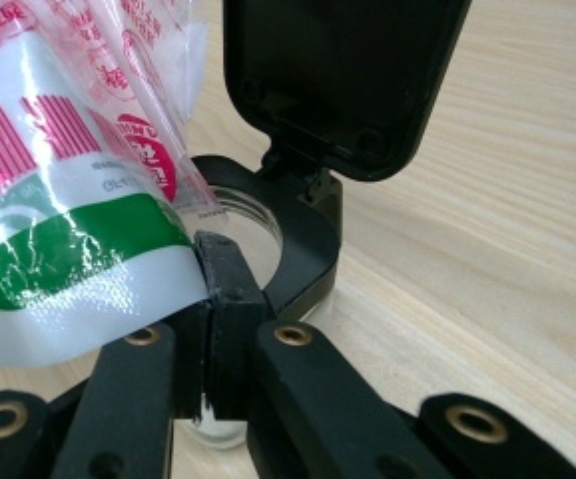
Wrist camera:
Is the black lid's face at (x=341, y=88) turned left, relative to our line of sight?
Yes
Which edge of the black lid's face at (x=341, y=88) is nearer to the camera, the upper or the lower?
Upper
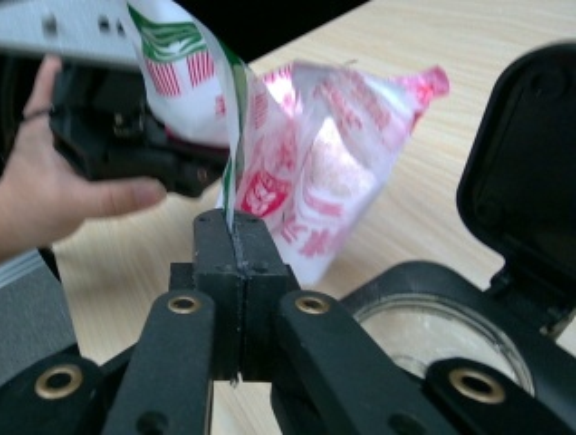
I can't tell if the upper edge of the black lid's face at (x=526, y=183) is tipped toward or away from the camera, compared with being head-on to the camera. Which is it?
Toward
